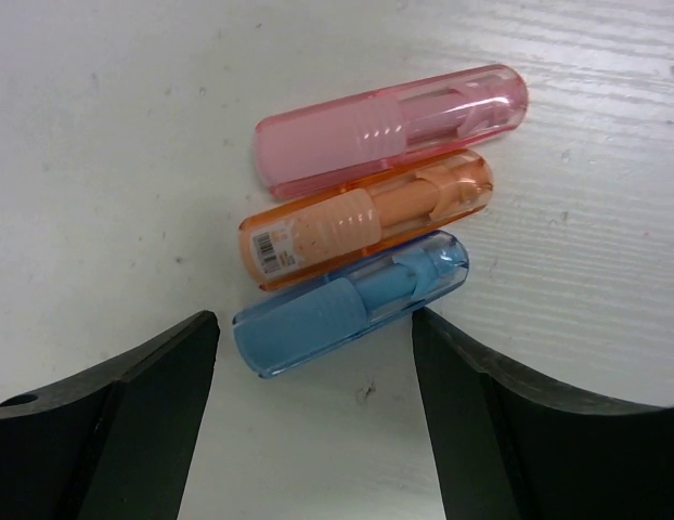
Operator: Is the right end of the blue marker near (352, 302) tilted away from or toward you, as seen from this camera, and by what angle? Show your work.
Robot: Ends: right (465, 252); left (240, 351)
Axis, left to right (right, down, forward): (0.90, -0.41, -0.12)
Result: toward by 8°
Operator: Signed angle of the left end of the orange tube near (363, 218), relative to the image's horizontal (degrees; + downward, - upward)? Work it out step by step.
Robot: Ends: left (244, 264); right (490, 170)
Result: 21
